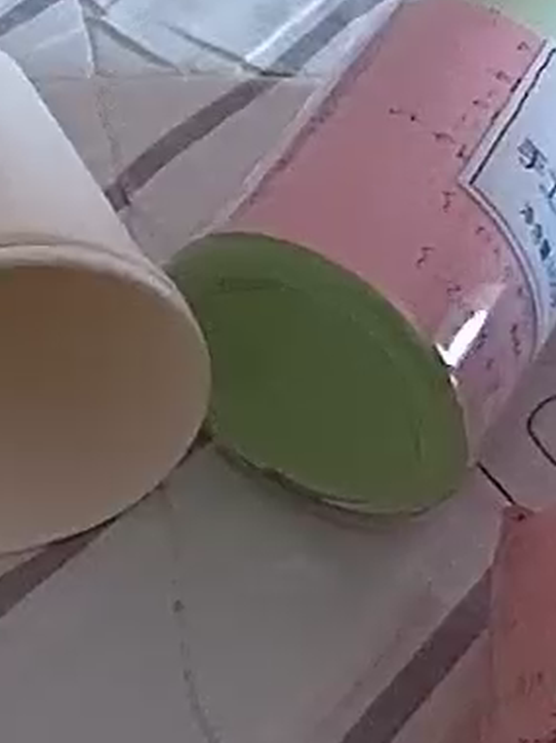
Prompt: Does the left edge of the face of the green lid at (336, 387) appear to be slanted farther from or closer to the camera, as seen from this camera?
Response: farther from the camera

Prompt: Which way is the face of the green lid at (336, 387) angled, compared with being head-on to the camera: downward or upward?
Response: downward

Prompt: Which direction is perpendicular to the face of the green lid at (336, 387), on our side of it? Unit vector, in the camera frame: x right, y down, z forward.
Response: x=-0.42, y=0.66, z=-0.62

